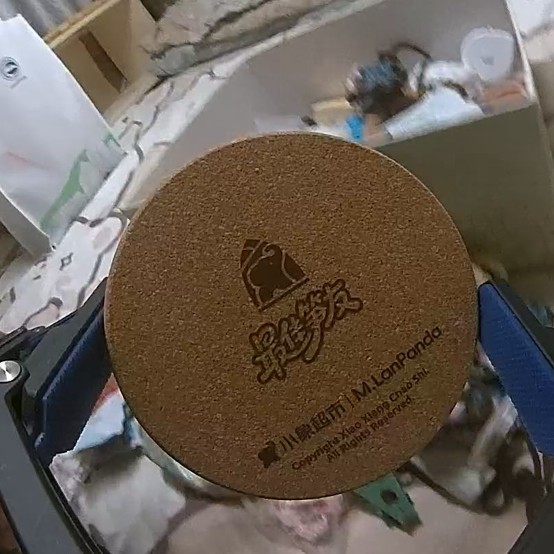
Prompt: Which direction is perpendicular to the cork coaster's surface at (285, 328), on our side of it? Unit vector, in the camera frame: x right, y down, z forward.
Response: x=0.11, y=-0.03, z=-0.99

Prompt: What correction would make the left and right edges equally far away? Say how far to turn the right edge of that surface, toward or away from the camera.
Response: turn it 7° toward the camera

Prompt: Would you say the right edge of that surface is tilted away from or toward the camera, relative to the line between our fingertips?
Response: away from the camera

